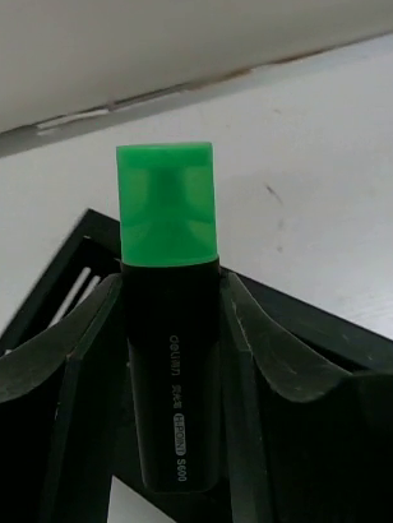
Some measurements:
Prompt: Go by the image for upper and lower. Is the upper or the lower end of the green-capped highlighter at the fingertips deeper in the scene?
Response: lower

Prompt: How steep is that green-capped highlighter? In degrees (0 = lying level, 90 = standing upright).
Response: 38 deg

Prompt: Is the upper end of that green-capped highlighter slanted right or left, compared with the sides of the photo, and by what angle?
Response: left by 3 deg

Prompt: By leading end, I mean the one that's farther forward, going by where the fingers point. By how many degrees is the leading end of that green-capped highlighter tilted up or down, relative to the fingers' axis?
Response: up by 48 deg

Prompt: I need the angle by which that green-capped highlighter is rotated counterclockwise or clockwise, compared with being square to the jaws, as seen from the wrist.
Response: counterclockwise by 2 deg

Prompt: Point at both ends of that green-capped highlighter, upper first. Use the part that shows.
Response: (165, 144) and (182, 492)

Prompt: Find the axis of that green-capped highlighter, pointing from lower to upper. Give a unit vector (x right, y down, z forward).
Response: [-0.04, -0.97, -0.23]

